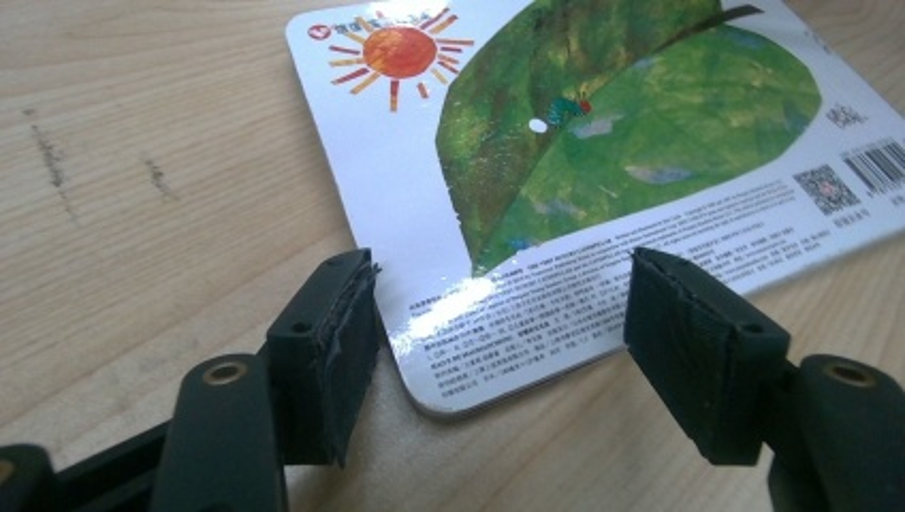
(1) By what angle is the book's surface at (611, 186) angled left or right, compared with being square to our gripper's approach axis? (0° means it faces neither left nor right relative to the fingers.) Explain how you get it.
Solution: Normal (right, down, forward): (0.14, -0.38, -0.91)
Fingers: (0.00, -0.30, 0.95)
Result: 11° right
